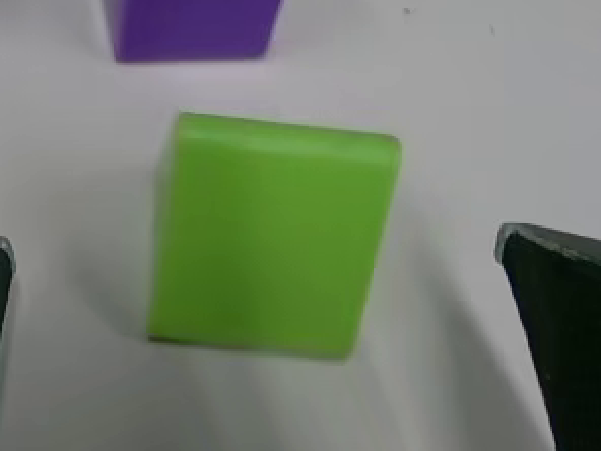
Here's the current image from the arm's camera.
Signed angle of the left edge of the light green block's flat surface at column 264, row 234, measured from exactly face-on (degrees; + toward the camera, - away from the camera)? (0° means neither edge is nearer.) 8
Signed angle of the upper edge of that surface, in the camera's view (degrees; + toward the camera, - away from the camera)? 31
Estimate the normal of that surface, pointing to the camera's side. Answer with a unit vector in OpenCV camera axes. x=0.16, y=0.50, z=-0.85
